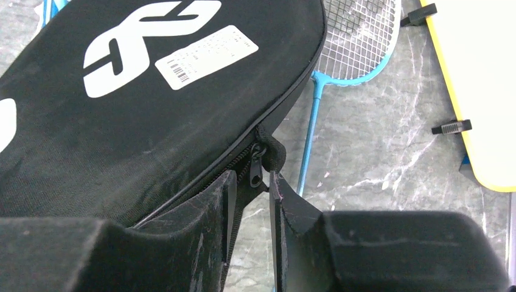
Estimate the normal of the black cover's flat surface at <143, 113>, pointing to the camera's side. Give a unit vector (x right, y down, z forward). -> [-0.02, -0.44, -0.90]
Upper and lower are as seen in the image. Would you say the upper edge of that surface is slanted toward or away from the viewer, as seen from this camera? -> away from the viewer
